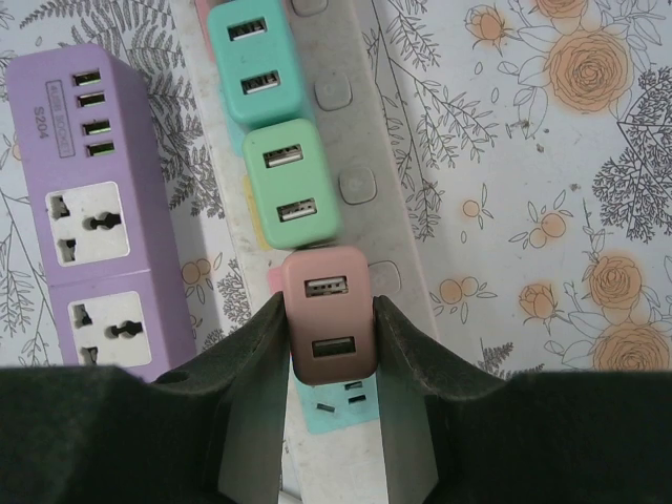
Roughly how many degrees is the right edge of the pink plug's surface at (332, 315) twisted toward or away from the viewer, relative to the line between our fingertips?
Away from the viewer by 5°
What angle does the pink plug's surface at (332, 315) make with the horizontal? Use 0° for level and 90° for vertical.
9°
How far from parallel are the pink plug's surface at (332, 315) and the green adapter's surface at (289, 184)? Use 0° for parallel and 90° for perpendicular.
6°
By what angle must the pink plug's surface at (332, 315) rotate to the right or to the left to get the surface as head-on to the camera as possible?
Turn it to the left by 4°
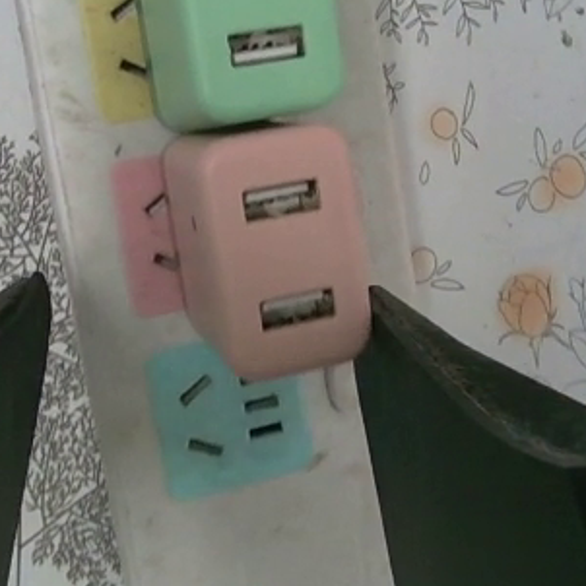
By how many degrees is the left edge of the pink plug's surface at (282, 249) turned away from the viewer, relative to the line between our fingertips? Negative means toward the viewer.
-10
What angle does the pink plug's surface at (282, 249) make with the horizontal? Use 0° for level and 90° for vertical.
3°
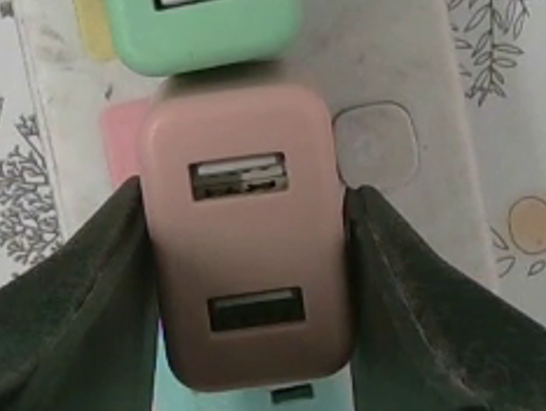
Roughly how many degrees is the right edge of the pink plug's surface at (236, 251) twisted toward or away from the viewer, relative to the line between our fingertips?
Away from the viewer by 2°
